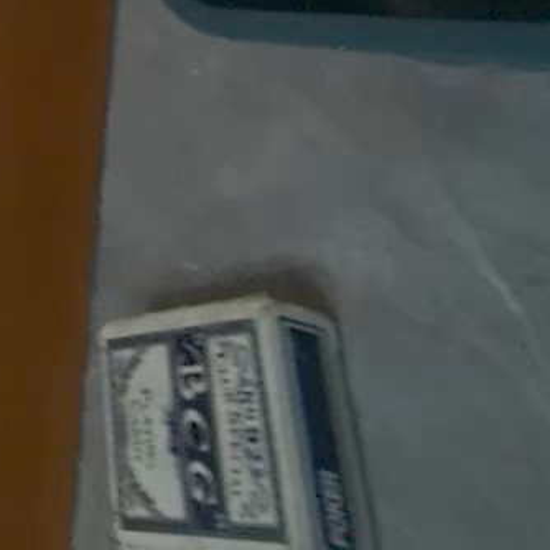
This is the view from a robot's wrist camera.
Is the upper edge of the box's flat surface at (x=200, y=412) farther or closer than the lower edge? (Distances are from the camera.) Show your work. Normal (right, down, forward): [-0.80, -0.18, -0.58]
Result: farther
